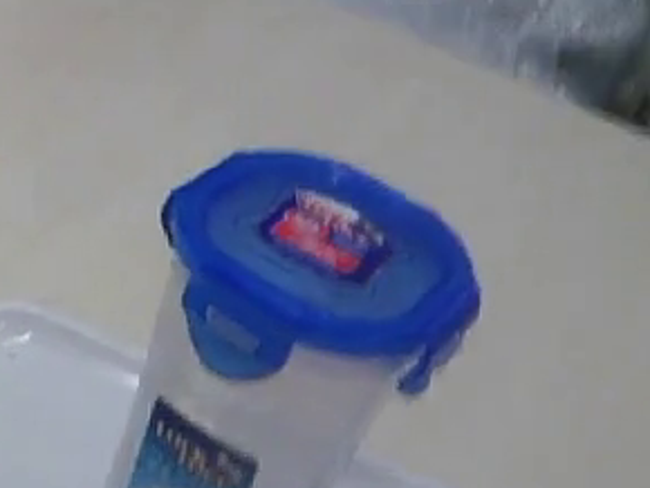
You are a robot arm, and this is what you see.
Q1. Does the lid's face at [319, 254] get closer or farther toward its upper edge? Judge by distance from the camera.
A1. Farther

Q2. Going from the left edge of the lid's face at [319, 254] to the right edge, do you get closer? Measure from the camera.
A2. Nope

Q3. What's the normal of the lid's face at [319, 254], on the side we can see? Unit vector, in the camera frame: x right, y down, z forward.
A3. (0.34, -0.79, -0.51)

